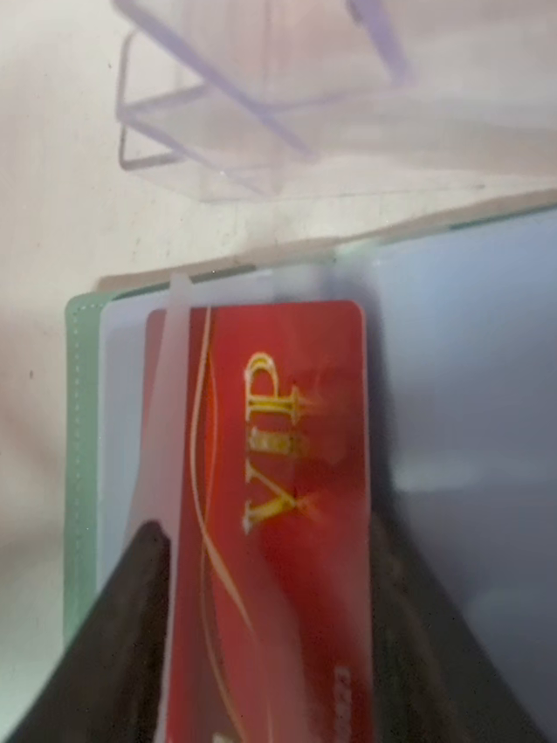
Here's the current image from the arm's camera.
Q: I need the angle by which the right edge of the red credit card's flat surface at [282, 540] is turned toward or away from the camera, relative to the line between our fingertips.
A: 19 deg toward
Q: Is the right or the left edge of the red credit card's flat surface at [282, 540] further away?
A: left
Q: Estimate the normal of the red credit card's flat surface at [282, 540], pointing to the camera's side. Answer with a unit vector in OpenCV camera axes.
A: (-0.29, -0.09, -0.95)
